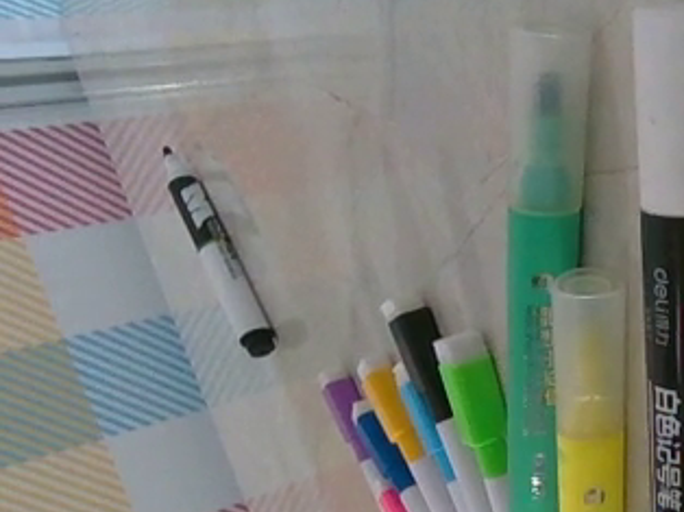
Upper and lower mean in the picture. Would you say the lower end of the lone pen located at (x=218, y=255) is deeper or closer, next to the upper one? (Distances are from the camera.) Closer.
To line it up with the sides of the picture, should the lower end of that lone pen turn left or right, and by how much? Turn it left by 26°.
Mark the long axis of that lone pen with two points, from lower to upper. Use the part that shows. (x=266, y=355) and (x=166, y=146)
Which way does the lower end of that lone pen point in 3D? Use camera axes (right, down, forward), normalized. (0.37, 0.81, -0.45)
